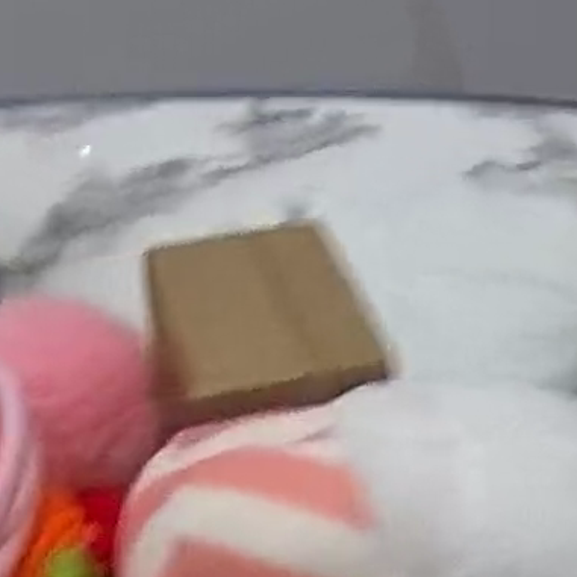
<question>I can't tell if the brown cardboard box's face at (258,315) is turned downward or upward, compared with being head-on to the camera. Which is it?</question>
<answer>Upward.</answer>
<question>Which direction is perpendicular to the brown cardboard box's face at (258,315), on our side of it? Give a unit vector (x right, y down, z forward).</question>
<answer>(-0.02, -0.81, -0.59)</answer>
